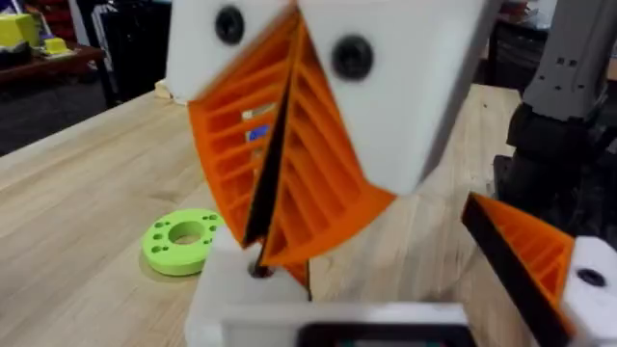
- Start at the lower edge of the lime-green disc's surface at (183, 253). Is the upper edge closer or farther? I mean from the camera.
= farther
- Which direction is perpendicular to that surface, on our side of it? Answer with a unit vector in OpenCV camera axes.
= x=0.04, y=-0.83, z=-0.55
